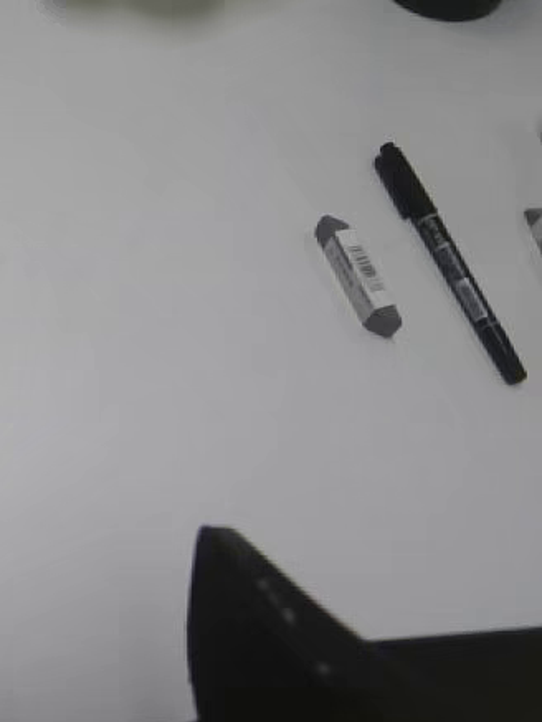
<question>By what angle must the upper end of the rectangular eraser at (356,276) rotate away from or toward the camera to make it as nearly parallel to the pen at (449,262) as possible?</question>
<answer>0 degrees</answer>
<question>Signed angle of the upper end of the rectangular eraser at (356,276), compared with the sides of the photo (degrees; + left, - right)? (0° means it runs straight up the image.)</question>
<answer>30</answer>
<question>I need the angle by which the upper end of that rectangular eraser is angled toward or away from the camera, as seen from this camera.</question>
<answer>away from the camera by 23 degrees</answer>
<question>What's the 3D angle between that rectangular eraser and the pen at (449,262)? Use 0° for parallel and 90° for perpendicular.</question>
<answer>2 degrees</answer>
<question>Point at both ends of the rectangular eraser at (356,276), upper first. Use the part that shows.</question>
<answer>(323,217) and (390,336)</answer>
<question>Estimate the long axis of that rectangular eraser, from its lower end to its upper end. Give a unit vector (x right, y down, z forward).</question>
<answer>(-0.39, -0.85, 0.34)</answer>
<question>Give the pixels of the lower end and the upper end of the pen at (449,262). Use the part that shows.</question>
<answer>(519,382) and (382,146)</answer>
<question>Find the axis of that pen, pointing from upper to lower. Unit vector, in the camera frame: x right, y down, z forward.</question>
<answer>(0.36, 0.87, -0.34)</answer>
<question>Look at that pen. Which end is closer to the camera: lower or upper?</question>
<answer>the lower end</answer>
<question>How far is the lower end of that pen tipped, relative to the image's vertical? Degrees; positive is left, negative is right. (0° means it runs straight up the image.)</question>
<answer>-30</answer>
